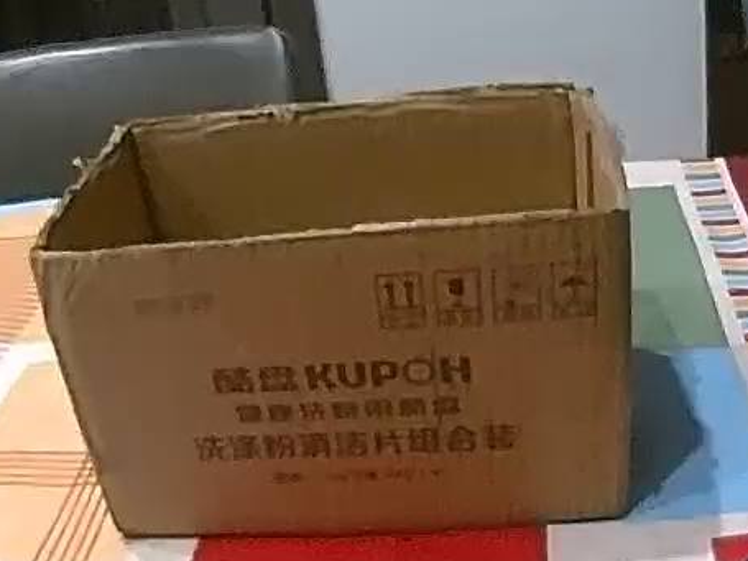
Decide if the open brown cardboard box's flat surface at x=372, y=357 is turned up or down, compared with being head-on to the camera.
down
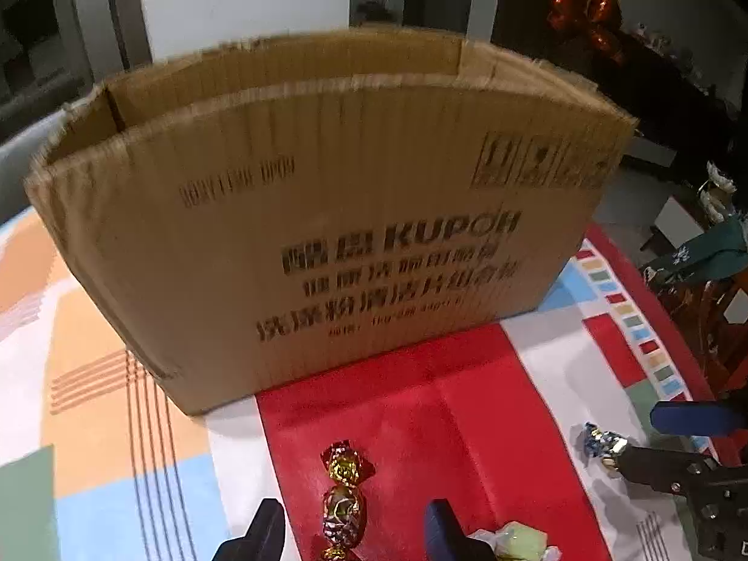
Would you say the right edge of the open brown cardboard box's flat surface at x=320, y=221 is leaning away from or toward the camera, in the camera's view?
away
